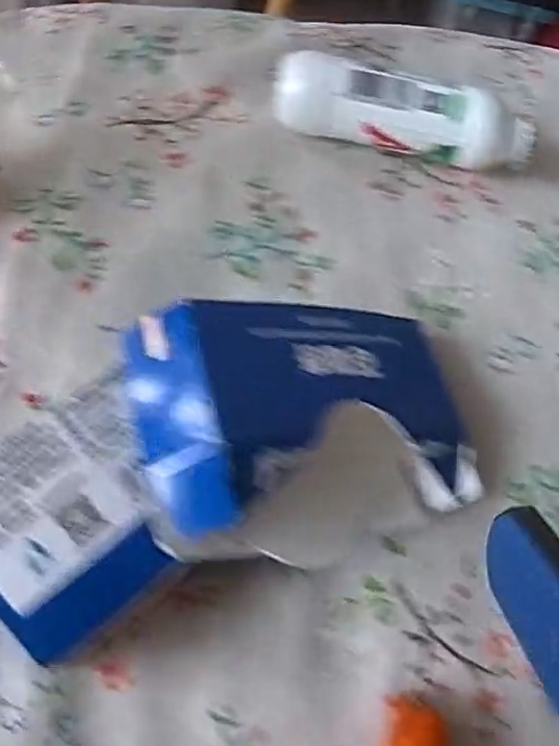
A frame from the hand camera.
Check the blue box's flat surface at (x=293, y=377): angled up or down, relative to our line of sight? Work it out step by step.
Normal (right, down, forward): (0.43, -0.53, -0.73)
Result: Up.

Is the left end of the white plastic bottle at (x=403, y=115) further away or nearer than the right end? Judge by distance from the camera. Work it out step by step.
Ends: left (x=273, y=88); right (x=532, y=150)
Axis, right to left (right, down, forward): (-0.98, -0.18, -0.08)
Result: Nearer.

